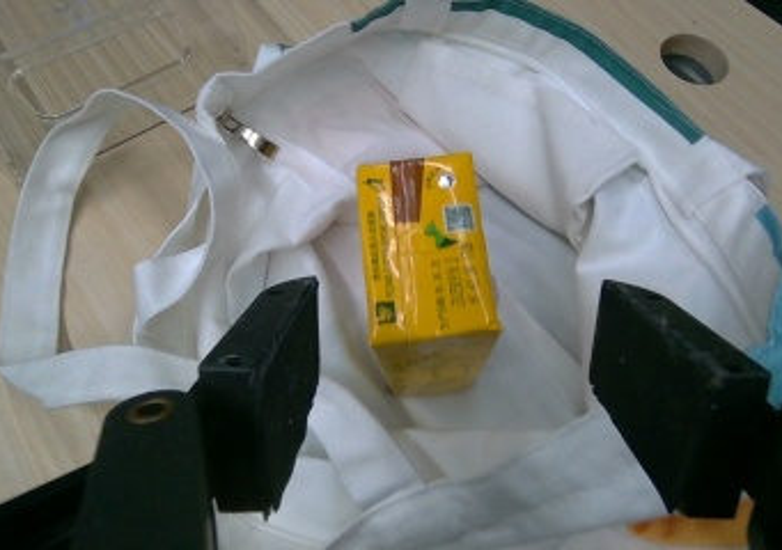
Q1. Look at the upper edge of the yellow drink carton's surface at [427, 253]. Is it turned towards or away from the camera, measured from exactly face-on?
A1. away

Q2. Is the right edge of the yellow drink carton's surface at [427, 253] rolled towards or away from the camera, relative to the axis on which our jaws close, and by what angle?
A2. 2° towards

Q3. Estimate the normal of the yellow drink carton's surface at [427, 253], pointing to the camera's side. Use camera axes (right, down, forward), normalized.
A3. (-0.06, -0.34, -0.94)

